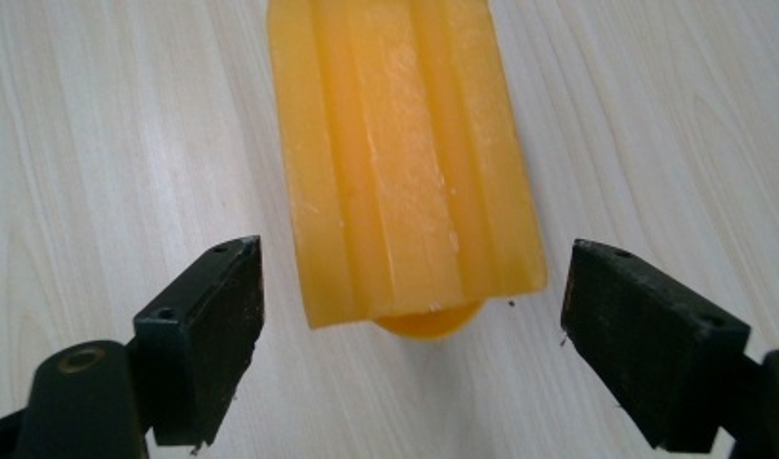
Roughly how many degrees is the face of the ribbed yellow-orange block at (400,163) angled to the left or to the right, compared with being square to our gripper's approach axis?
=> 0°.
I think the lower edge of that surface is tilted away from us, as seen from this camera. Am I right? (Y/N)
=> N
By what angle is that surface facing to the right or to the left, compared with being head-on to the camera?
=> Right by 4°.
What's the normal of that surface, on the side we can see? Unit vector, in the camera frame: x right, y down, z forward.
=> [0.04, -0.12, -0.99]
